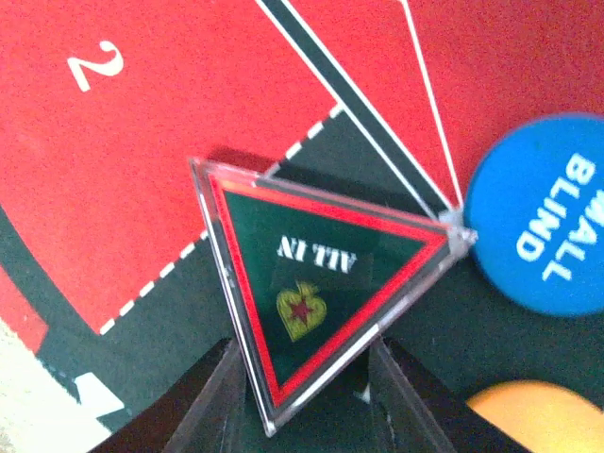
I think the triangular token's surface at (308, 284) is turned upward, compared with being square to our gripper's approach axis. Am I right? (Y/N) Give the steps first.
Normal (right, down, forward): [-0.04, 0.04, -1.00]
Fingers: [0.01, -0.42, 0.91]
Result: Y
